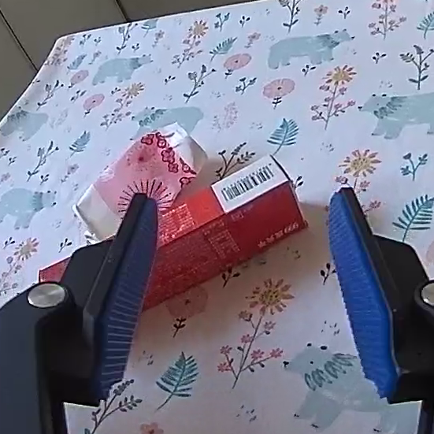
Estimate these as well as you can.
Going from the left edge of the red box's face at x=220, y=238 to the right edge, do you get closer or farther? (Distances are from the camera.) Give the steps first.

Normal (right, down, forward): (0.30, 0.66, -0.69)
Result: Farther.

